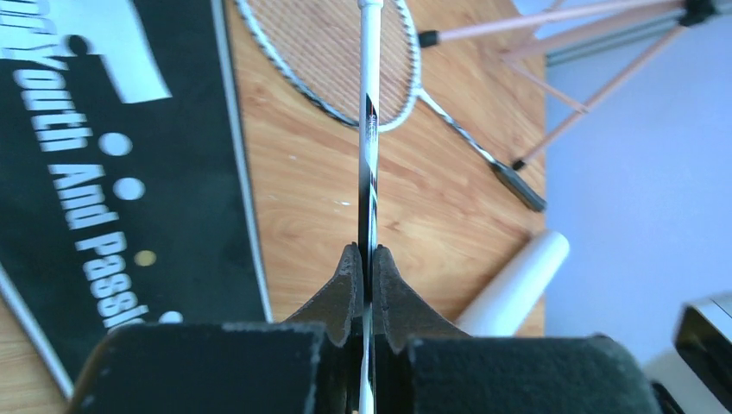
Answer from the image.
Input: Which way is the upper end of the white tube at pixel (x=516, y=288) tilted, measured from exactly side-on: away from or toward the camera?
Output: away
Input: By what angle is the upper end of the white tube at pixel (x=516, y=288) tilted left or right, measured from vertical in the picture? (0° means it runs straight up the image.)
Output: right by 40 degrees
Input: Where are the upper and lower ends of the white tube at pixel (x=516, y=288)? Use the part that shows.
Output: (x=561, y=234) and (x=472, y=340)
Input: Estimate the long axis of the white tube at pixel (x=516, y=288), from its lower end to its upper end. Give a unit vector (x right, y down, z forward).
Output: (0.65, -0.28, 0.71)
